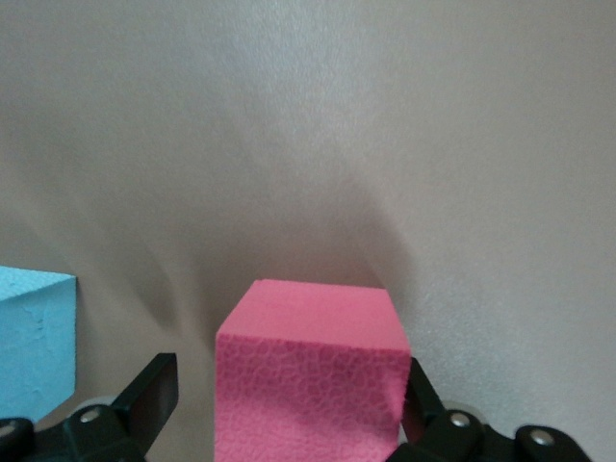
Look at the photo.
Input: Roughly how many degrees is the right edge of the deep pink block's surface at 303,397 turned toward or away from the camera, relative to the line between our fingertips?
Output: Toward the camera by 3°.
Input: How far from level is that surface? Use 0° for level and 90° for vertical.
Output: 1°.
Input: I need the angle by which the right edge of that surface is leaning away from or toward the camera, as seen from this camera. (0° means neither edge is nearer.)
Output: Toward the camera by 5°.
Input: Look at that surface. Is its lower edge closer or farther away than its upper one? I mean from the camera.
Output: Farther away.
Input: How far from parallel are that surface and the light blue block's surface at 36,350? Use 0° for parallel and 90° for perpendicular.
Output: 88°.
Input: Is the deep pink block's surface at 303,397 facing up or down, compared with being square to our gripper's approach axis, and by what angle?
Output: Down by 4°.
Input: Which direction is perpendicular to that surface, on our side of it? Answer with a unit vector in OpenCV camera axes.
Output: [-0.06, 0.14, -0.99]
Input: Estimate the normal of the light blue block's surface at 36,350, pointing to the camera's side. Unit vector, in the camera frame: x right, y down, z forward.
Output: [0.99, 0.11, -0.08]
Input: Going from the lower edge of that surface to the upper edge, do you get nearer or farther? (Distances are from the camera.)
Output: Nearer.
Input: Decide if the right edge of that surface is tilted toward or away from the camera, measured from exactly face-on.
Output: Away from the camera.
